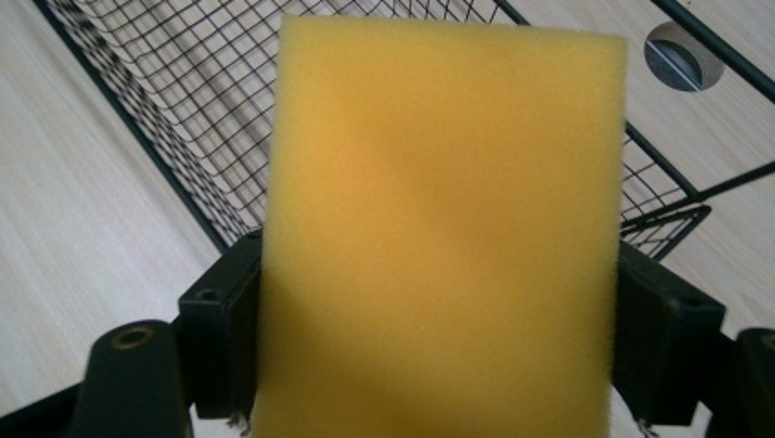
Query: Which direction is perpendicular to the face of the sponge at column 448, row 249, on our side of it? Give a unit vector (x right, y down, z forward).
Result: [0.01, 0.06, -1.00]
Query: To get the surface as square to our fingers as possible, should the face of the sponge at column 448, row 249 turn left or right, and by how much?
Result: 0°
